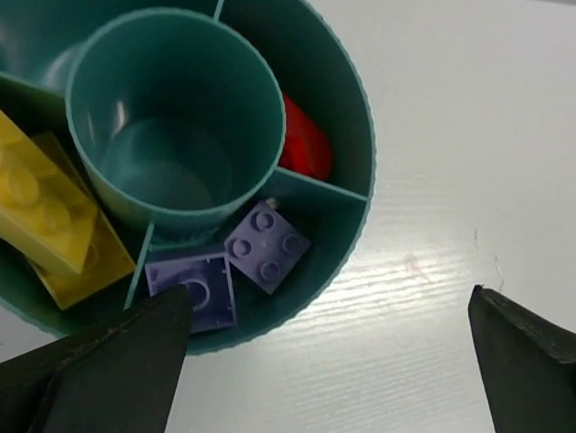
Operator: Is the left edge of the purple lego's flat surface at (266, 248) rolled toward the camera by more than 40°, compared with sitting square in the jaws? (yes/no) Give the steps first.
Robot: Normal (right, down, forward): (0.24, -0.13, -0.96)
Line between the fingertips: (0.99, -0.01, -0.12)
Result: No.
